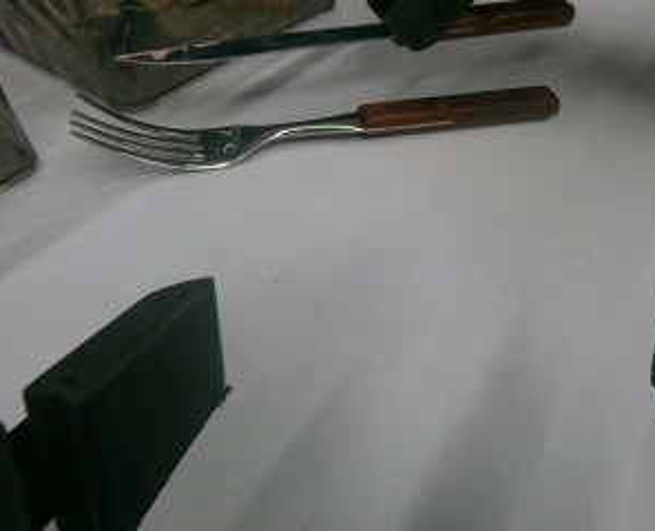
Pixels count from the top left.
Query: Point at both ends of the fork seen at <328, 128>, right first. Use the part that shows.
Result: <558, 98> and <79, 162>
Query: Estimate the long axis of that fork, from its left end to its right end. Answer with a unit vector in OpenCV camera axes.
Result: x=0.96, y=-0.21, z=0.16
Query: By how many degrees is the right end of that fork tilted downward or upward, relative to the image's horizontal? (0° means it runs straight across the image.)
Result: Up by 8°
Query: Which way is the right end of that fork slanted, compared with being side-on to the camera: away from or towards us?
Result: Away
